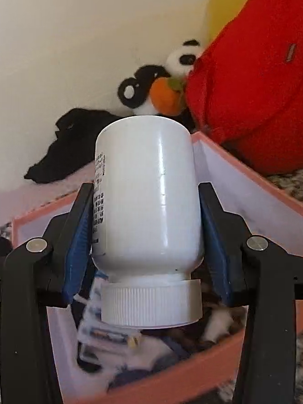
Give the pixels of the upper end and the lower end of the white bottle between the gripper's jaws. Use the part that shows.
(147, 115) and (145, 328)

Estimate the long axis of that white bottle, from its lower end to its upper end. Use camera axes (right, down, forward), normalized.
(0.00, -0.96, 0.29)

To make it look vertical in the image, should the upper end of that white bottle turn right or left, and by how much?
0°

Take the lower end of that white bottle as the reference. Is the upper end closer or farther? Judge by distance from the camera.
Farther

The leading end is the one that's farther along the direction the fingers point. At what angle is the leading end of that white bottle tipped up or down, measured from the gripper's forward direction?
42° up

